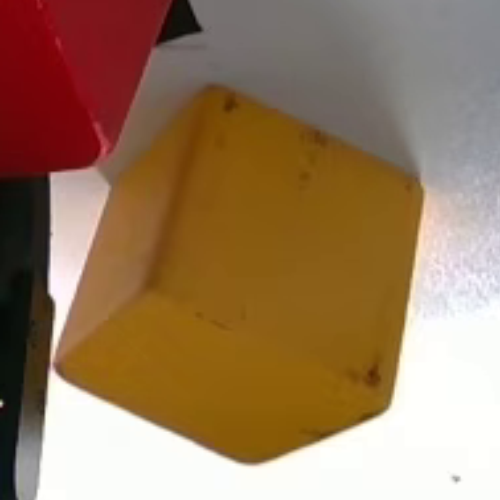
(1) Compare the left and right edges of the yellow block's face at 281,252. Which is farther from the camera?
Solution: The right edge.
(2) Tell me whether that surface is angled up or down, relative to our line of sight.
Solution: Up.
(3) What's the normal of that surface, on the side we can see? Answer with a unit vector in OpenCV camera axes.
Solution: [0.49, -0.42, -0.77]
